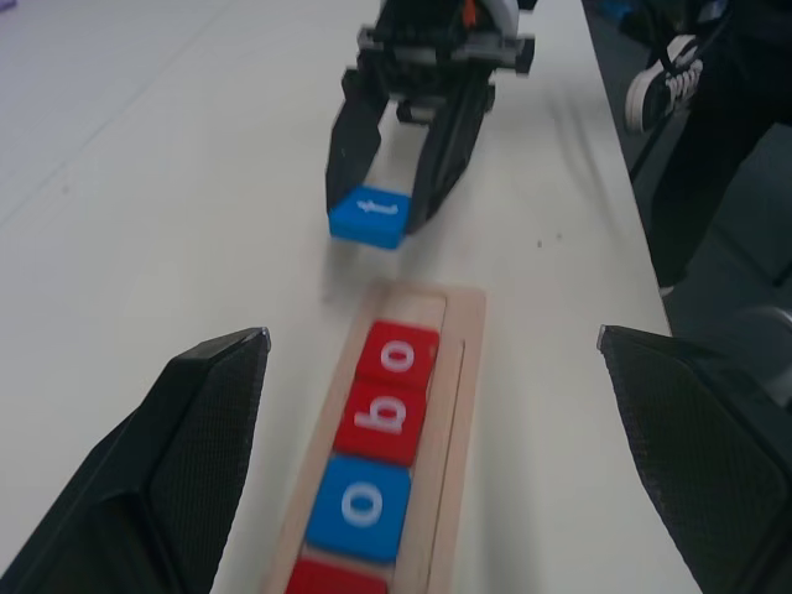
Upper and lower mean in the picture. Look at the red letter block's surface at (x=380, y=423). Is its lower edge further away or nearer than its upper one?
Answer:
Nearer.
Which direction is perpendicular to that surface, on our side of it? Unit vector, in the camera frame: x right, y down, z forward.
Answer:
x=-0.03, y=-0.68, z=-0.74
